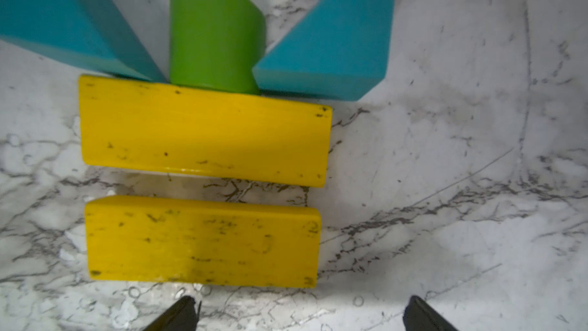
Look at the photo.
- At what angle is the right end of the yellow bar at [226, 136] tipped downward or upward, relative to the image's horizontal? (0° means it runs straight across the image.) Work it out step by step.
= Ends: right [328, 148]; left [80, 119]
Result: down by 7°
